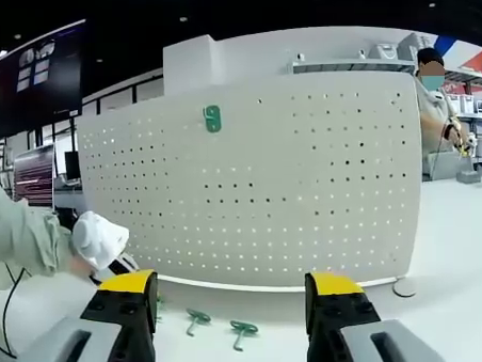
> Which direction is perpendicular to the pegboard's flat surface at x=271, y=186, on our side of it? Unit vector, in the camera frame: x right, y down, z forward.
x=-0.22, y=0.18, z=-0.96
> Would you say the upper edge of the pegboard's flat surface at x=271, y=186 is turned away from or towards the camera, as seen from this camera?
towards
